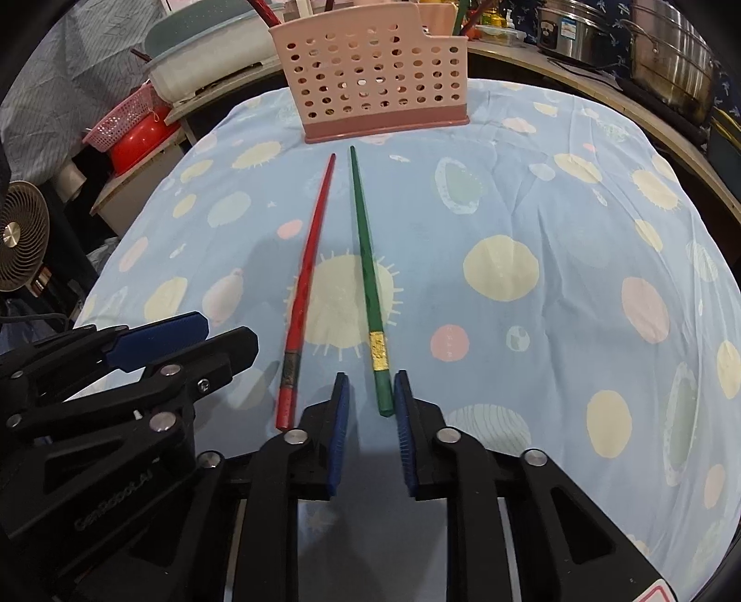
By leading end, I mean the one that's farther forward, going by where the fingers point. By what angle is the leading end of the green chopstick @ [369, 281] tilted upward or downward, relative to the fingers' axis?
upward by 43°
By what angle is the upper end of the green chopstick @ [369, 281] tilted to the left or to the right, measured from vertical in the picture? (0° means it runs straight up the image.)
to the left by 7°
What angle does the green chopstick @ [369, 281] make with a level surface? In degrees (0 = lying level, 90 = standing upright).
1°
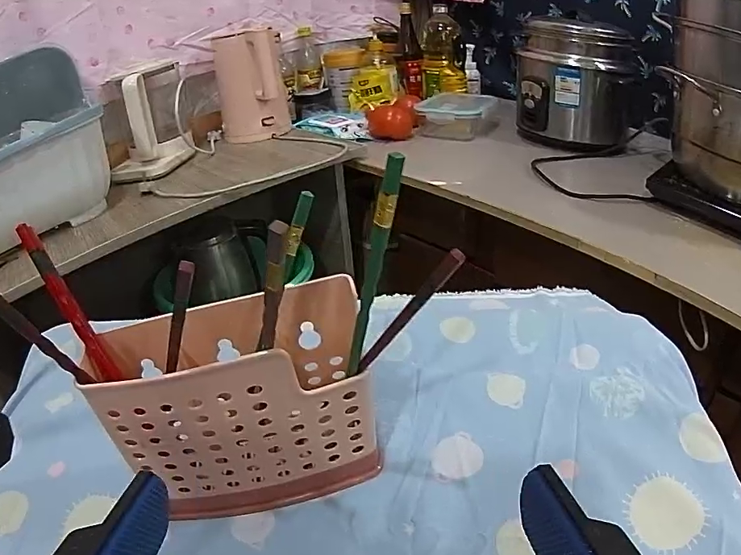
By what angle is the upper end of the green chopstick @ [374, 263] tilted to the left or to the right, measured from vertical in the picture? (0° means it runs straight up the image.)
to the right by 11°
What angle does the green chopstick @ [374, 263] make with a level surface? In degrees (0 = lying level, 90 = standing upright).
74°
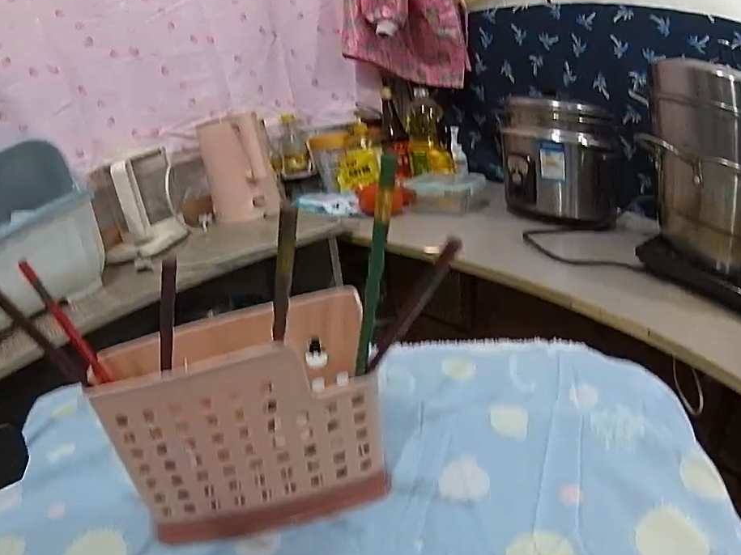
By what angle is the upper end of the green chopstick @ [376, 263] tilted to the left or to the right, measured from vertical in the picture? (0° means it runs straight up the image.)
to the right by 7°
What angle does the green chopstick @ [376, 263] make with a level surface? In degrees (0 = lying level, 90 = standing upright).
76°
